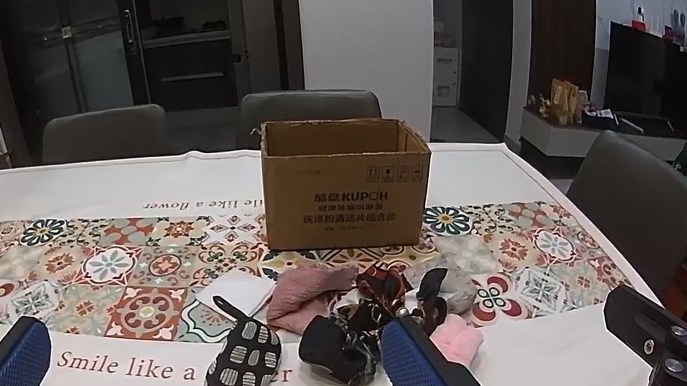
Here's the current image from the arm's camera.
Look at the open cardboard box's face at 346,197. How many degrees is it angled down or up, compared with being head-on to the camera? down by 30 degrees
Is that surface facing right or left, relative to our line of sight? right
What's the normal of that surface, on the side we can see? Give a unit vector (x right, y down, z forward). (0.14, 0.49, -0.86)
